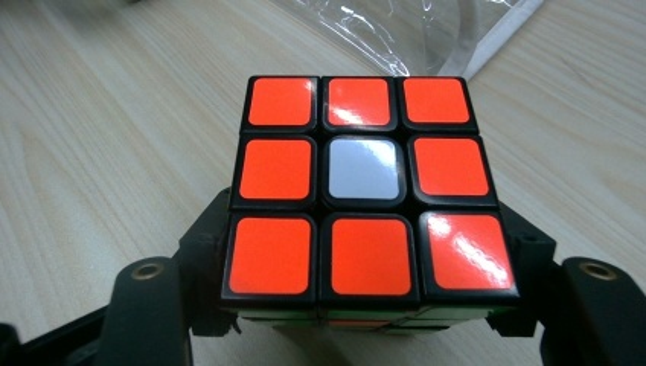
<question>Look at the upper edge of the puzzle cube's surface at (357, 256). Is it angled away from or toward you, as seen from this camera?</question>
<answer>away from me</answer>
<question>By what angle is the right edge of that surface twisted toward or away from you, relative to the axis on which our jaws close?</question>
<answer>toward me by 1 degree</answer>
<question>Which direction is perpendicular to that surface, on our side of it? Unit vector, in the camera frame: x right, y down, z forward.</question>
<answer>x=-0.01, y=-0.53, z=-0.85</answer>
